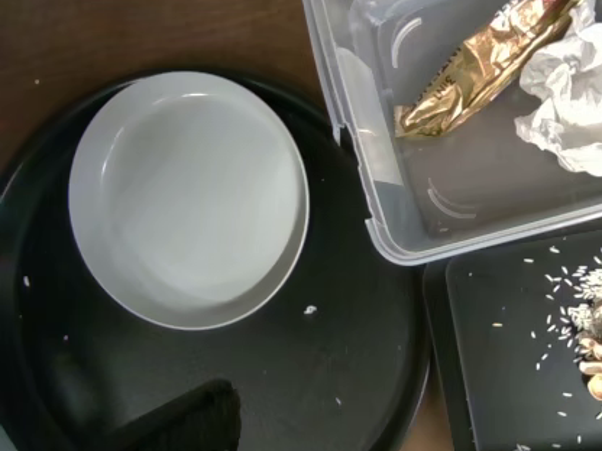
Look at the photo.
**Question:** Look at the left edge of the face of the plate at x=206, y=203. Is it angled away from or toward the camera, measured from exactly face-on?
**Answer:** Away from the camera.

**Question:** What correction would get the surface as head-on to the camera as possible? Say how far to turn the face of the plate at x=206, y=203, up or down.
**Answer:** 0 degrees.

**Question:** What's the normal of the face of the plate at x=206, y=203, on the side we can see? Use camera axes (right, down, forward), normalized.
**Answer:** [-0.40, 0.03, -0.92]

